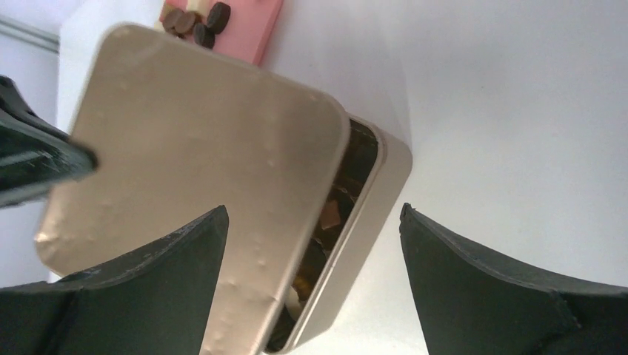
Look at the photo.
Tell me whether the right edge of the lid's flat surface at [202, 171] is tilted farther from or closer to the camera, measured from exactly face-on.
closer

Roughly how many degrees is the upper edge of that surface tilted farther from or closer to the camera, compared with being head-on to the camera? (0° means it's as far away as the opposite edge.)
2 degrees farther

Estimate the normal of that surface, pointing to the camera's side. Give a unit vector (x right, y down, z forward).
(-0.20, -0.01, -0.98)

